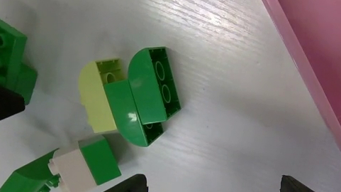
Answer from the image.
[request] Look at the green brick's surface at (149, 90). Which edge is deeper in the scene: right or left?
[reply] left
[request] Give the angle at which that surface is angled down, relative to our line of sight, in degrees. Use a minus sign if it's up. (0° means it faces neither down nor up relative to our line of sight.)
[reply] 11
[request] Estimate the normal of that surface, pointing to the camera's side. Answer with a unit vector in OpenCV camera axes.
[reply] x=-0.33, y=0.18, z=-0.93
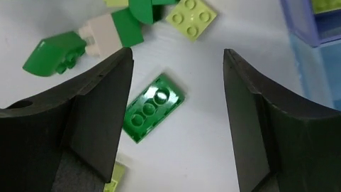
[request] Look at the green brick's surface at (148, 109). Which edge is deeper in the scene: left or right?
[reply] left
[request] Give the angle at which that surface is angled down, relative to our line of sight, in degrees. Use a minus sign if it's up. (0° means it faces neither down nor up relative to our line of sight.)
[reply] 21
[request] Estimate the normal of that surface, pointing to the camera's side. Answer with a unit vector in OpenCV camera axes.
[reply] x=-0.24, y=0.31, z=-0.92
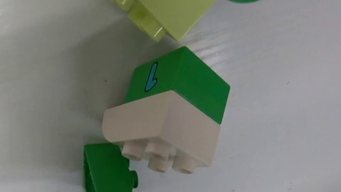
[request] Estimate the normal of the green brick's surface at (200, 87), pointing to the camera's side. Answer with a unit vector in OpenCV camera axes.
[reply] x=0.68, y=-0.19, z=-0.71
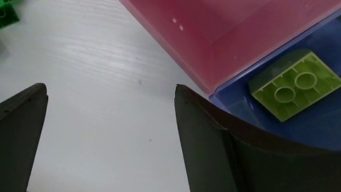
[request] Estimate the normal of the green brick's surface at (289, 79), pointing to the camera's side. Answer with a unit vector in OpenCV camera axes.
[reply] x=-0.11, y=0.51, z=-0.85
